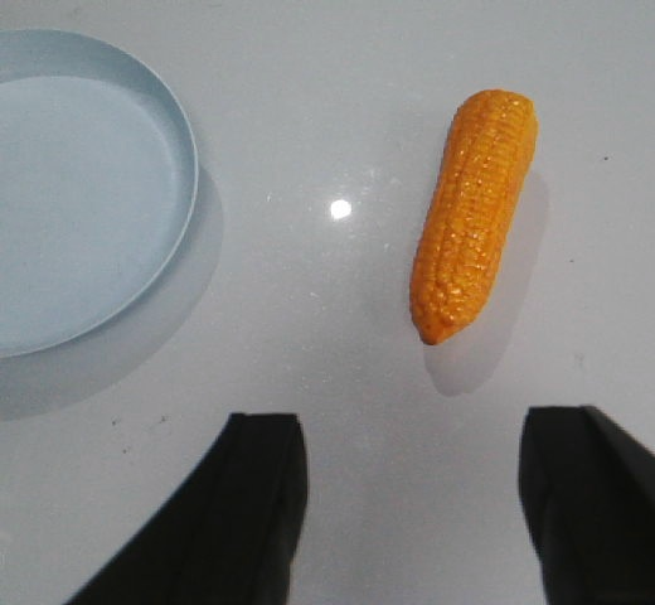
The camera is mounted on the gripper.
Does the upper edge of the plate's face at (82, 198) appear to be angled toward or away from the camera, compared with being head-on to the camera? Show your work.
Normal (right, down, forward): [-0.17, -0.40, -0.90]
Result: away from the camera

